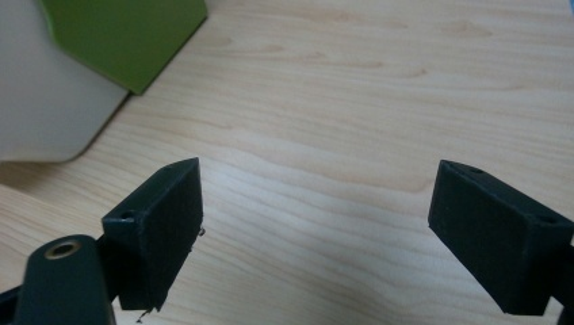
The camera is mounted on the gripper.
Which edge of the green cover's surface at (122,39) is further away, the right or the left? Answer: The right edge
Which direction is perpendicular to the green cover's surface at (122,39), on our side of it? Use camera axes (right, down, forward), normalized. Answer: [0.94, 0.23, -0.24]
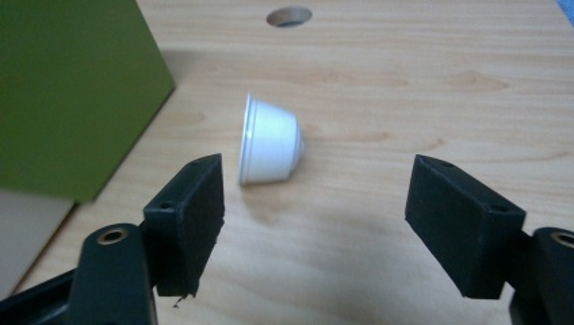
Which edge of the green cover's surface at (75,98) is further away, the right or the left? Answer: The right edge
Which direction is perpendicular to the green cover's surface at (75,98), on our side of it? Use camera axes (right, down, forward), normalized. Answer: [0.97, 0.10, -0.23]
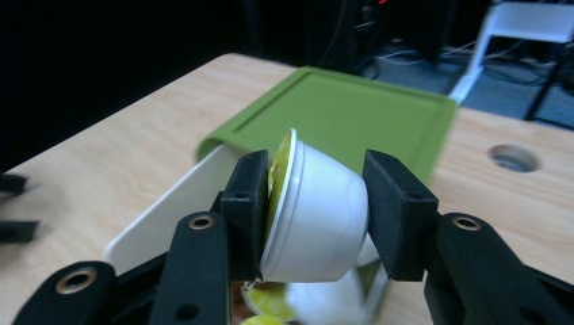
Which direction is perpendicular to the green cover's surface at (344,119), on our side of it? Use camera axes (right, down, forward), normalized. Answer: [-0.07, -0.75, -0.66]
